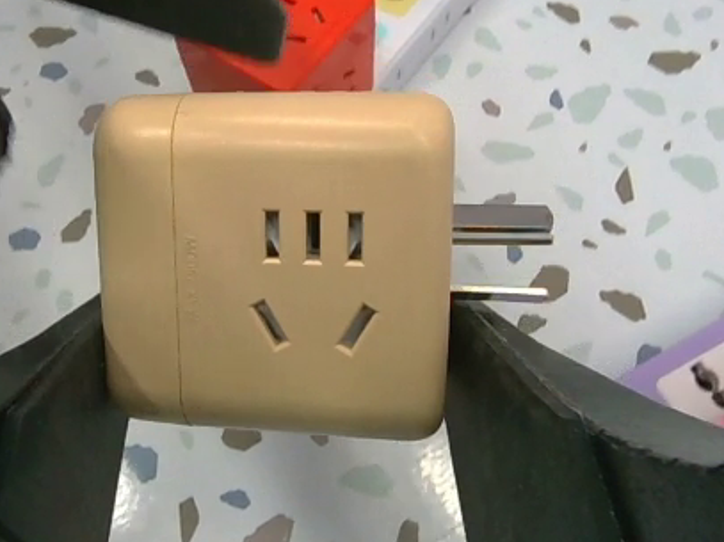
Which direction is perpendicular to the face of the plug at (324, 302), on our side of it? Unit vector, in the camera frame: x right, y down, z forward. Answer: x=-0.03, y=0.23, z=-0.97
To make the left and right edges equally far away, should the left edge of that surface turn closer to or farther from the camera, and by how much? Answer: turn it 5 degrees closer to the camera
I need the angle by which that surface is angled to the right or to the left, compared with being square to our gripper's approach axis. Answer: 9 degrees left
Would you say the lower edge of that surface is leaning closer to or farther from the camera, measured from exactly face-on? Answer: farther
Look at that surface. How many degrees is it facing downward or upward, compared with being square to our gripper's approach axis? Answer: 41 degrees up
